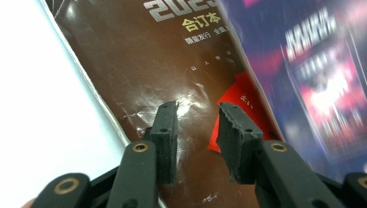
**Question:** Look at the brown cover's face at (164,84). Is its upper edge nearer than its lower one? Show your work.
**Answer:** Normal (right, down, forward): x=0.28, y=-0.43, z=-0.86
Result: no

